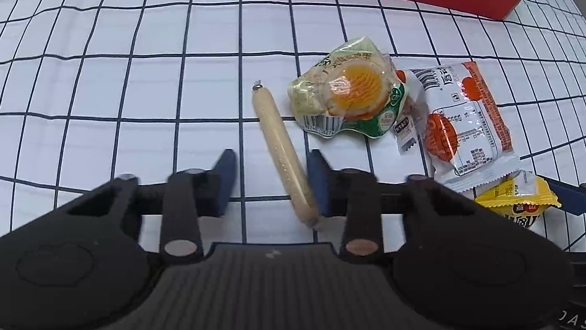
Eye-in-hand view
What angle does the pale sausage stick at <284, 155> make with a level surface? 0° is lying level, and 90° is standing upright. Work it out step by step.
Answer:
Ends: lower <312, 226>; upper <255, 82>
Axis, upper to lower (right, down, forward): x=0.37, y=0.91, z=-0.21
Up: x=0.15, y=-0.24, z=-0.96
Result: 2 degrees
